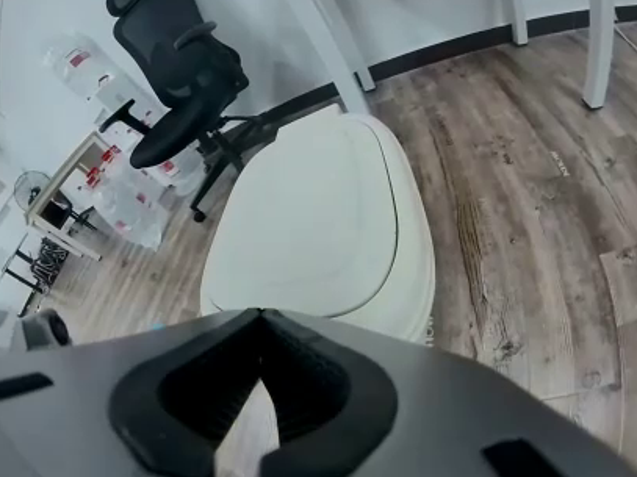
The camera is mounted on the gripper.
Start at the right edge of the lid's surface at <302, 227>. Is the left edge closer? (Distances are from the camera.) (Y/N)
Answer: N
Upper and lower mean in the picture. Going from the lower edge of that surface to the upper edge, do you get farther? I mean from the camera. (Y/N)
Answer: Y
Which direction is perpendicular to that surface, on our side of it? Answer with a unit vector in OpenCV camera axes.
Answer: [-0.40, -0.49, -0.77]
